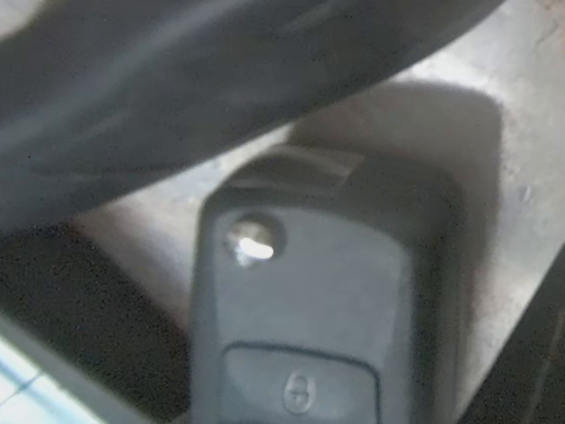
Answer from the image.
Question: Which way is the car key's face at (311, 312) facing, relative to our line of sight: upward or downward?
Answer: down

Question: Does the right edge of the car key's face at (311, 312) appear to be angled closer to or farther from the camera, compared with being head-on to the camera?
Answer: closer

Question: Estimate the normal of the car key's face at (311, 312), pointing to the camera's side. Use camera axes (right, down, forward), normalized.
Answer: (-0.45, 0.52, -0.73)

